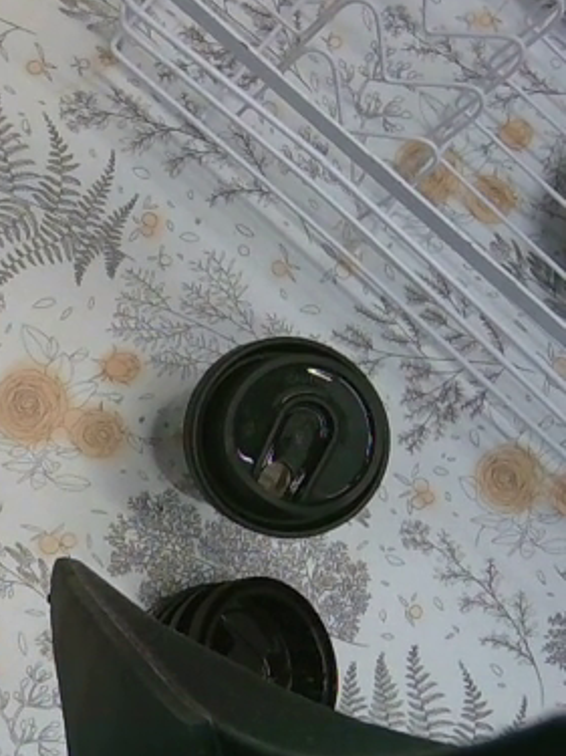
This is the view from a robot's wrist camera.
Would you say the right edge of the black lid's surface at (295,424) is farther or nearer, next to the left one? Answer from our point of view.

farther

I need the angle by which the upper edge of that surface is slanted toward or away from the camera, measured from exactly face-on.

away by 3 degrees

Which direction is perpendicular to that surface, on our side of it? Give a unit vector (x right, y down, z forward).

x=0.42, y=-0.10, z=-0.90

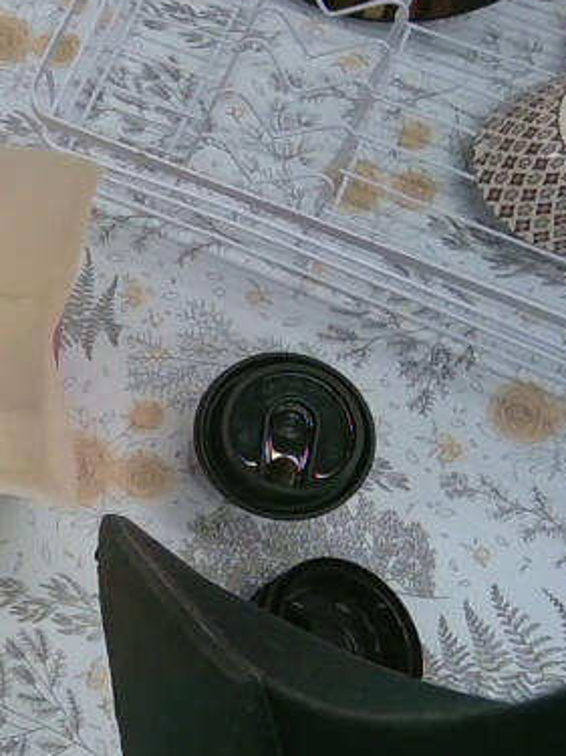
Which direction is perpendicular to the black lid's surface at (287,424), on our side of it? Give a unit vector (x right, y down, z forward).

x=0.28, y=-0.26, z=-0.92

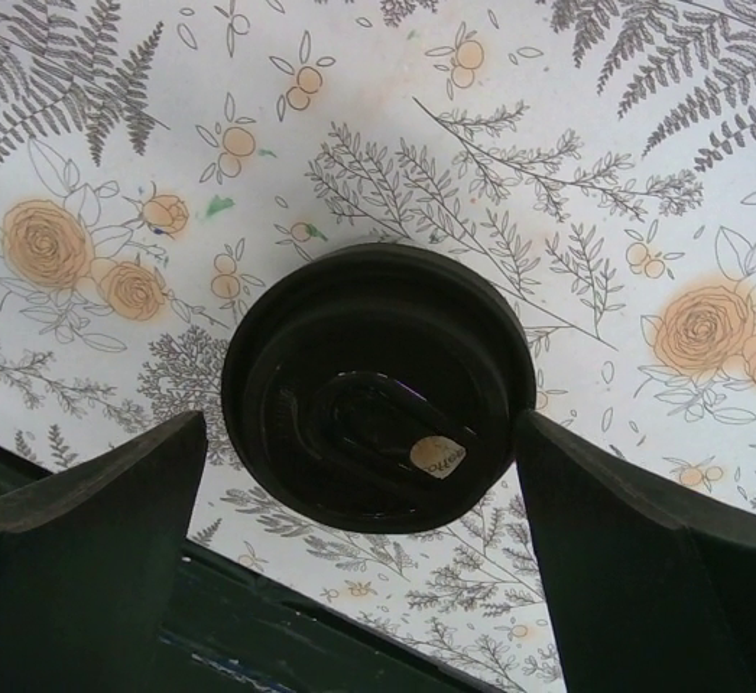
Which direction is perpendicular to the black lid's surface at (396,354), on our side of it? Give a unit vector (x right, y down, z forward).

x=-0.06, y=0.39, z=-0.92

